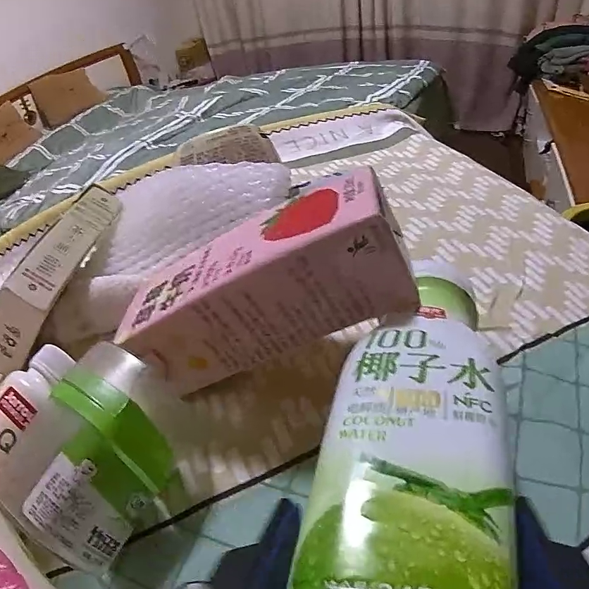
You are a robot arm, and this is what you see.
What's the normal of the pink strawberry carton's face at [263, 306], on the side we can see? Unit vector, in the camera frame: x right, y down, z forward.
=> (-0.14, 0.55, -0.82)
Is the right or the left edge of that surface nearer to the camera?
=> right
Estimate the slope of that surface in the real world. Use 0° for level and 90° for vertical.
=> 85°
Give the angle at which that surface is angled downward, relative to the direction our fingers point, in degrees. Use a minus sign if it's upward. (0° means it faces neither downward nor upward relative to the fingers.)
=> 32
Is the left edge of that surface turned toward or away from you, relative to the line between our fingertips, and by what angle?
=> 2° toward
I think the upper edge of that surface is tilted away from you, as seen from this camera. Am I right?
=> no
